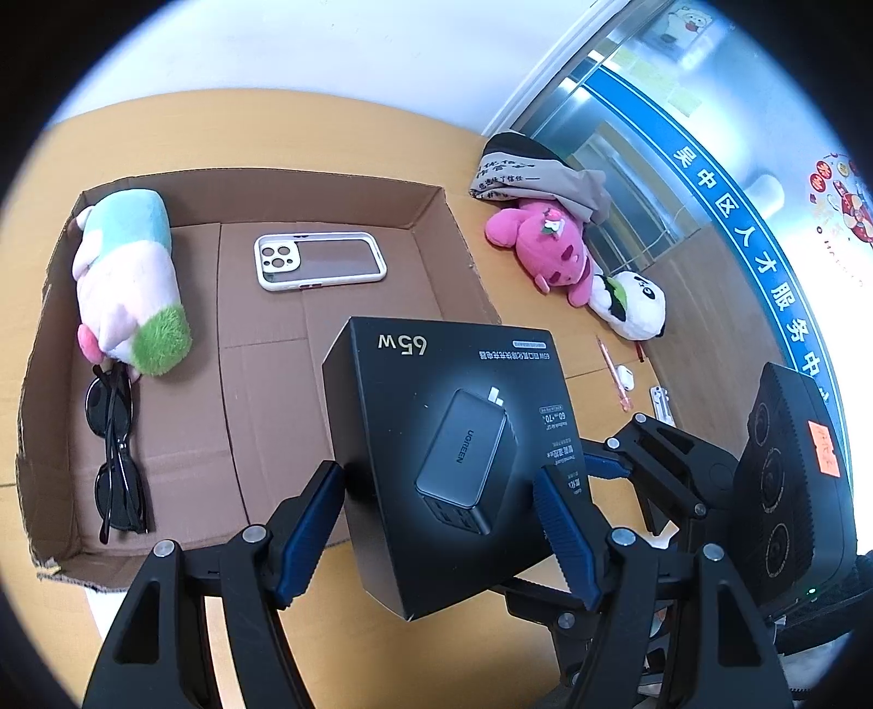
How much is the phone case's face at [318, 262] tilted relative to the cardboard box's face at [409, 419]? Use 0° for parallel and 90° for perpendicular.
9°.
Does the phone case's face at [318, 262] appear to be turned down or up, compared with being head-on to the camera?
Up.
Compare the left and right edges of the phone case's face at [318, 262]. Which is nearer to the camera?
The left edge.
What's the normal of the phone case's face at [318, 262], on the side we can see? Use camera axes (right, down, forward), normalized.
[0.49, -0.43, -0.76]
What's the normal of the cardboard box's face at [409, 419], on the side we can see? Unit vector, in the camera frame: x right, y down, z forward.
[0.45, -0.30, -0.84]
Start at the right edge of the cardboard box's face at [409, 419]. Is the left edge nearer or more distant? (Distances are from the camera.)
Nearer.
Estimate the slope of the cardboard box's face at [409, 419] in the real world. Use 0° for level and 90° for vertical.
9°.
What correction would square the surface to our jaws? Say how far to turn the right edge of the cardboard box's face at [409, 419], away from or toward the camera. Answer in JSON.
{"turn": "toward", "degrees": 26}
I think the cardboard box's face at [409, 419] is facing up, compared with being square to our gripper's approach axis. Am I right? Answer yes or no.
Yes.
